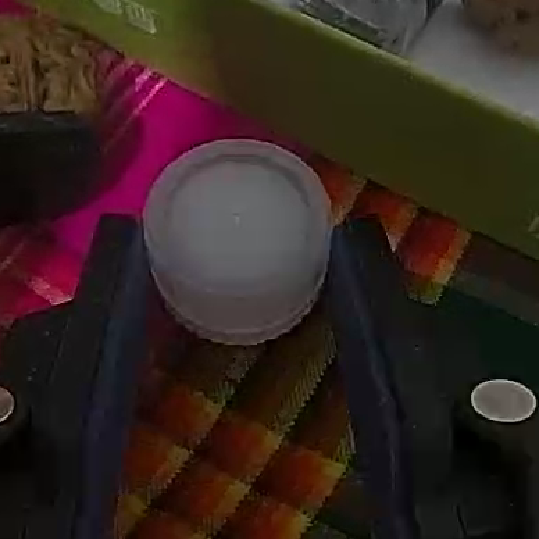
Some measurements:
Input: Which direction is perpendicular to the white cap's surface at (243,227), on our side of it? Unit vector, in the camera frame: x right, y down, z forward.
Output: (-0.09, -0.34, -0.94)
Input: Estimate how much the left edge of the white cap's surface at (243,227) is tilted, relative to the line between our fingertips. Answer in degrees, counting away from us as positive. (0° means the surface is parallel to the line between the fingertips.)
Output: 8
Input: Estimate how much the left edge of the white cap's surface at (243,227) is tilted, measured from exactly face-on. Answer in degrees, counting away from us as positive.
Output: 7
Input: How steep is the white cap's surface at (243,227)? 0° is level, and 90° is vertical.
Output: 7°.
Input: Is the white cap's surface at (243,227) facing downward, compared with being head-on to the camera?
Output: No.
